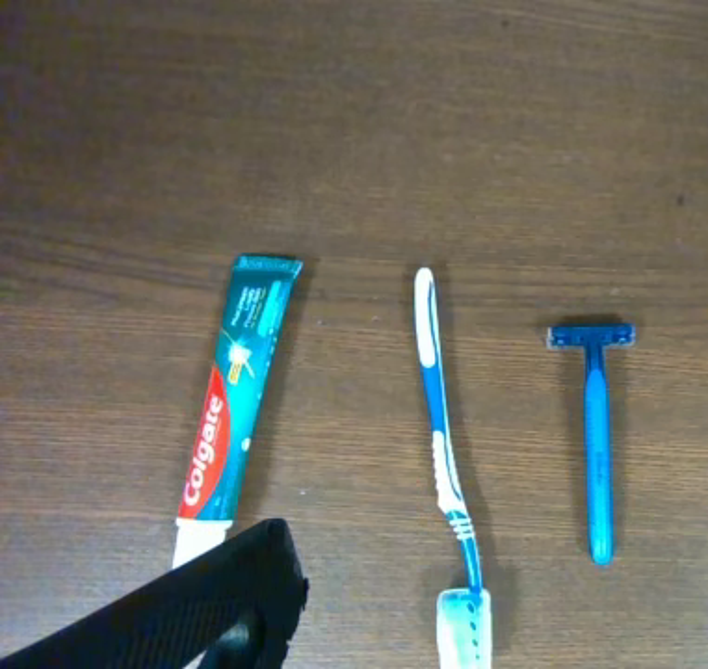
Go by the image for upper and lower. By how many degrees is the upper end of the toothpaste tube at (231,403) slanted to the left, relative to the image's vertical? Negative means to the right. -13
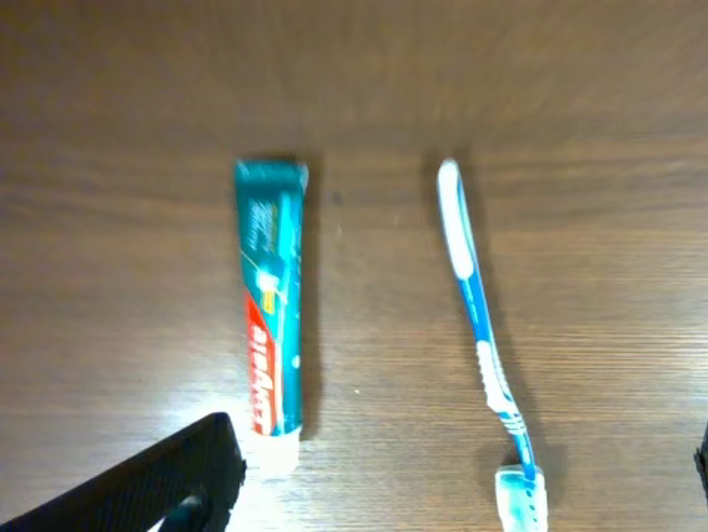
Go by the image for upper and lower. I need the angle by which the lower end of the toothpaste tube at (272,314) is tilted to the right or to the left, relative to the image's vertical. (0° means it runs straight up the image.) 3° to the right.
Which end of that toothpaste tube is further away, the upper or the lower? The lower end.
